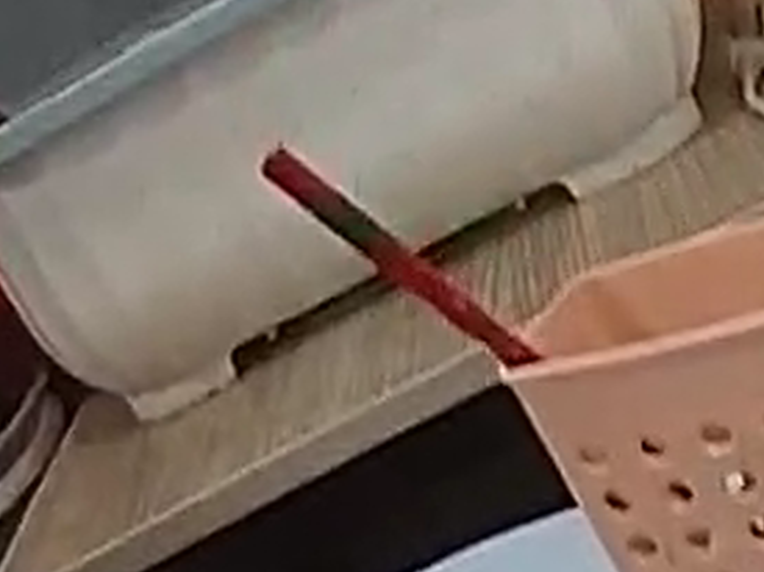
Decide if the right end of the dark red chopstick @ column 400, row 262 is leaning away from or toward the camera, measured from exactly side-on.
away from the camera
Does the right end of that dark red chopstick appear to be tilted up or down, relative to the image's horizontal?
down
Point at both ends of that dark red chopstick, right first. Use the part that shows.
column 538, row 368 and column 264, row 155
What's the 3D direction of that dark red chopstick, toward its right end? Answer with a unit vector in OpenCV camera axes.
[0.79, 0.59, 0.17]
